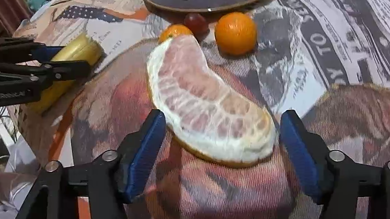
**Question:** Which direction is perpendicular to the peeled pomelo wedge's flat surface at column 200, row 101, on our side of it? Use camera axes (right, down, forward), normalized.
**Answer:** x=-0.18, y=-0.39, z=-0.91

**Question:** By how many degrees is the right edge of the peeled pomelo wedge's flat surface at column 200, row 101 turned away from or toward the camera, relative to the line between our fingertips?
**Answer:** 4 degrees toward the camera.

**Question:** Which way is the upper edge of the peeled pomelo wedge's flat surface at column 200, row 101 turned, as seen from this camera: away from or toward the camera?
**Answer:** Away from the camera.

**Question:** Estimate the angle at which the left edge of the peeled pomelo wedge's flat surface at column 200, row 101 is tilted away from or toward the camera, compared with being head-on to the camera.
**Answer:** 10 degrees away from the camera.

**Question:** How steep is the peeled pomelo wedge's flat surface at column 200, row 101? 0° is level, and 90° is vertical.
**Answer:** 6 degrees.

